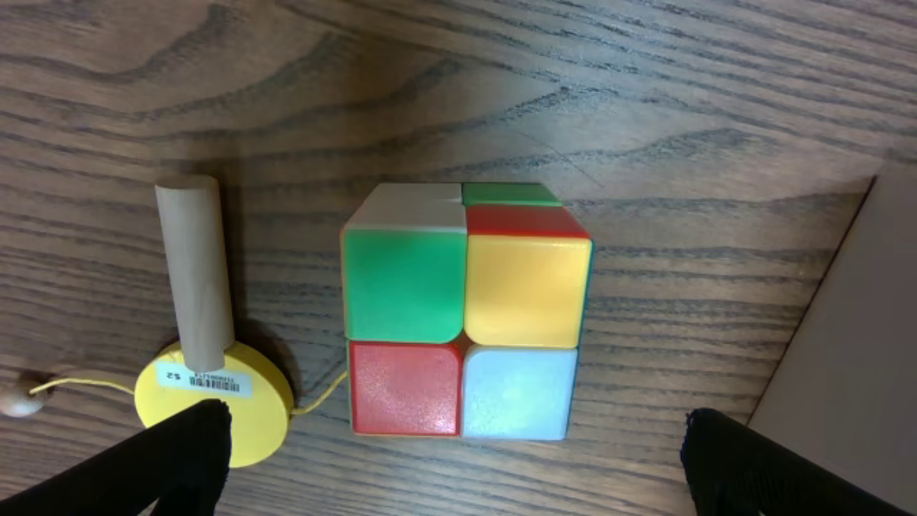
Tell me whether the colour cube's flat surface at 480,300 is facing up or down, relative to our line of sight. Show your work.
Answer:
Normal (right, down, forward): [0.00, 0.33, -0.94]
Result: down
